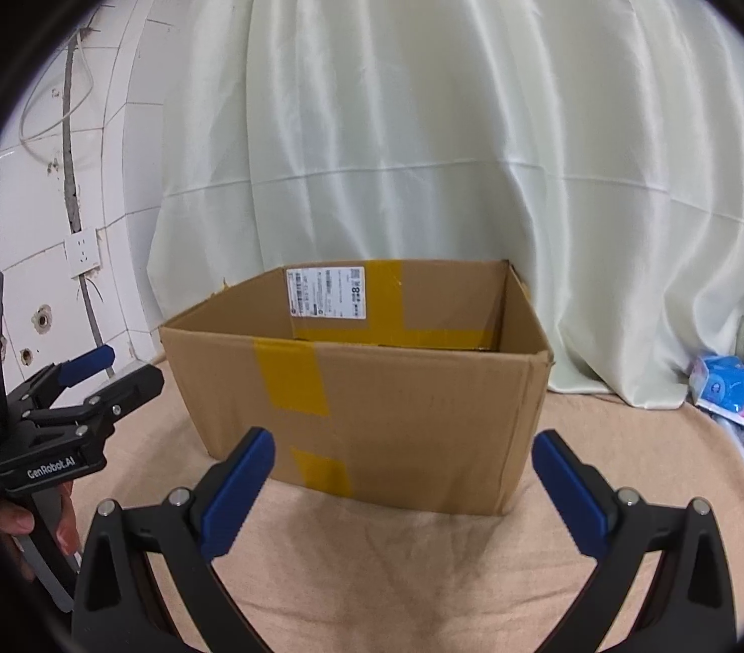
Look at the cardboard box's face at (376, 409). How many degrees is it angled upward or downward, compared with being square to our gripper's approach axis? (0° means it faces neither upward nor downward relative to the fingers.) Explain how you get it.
Normal (right, down, forward): [-0.30, 0.41, -0.86]
Fingers: [0.10, -0.22, 0.97]
Result: 12 degrees down
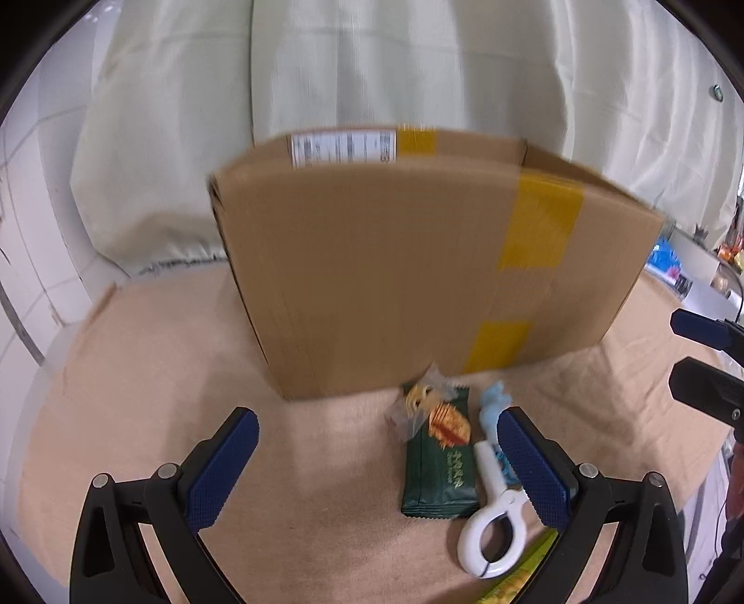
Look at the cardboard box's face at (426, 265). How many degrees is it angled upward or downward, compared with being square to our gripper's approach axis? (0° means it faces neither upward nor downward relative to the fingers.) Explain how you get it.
Normal (right, down, forward): [0.14, 0.63, -0.76]
Fingers: [0.01, -0.19, 0.98]
Result: 28 degrees down
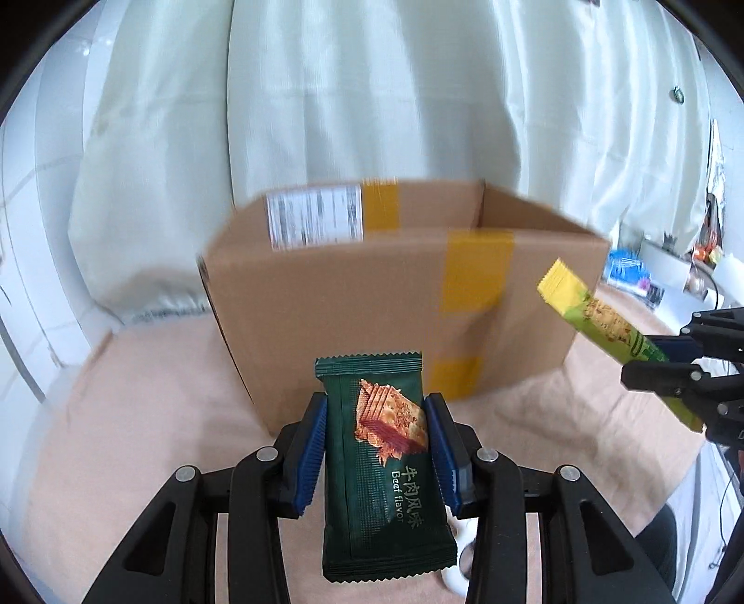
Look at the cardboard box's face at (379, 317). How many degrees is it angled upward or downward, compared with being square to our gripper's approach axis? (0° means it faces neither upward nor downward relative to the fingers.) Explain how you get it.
Normal (right, down, forward): [0.14, 0.52, -0.84]
Fingers: [0.01, -0.19, 0.98]
Result: 21 degrees down
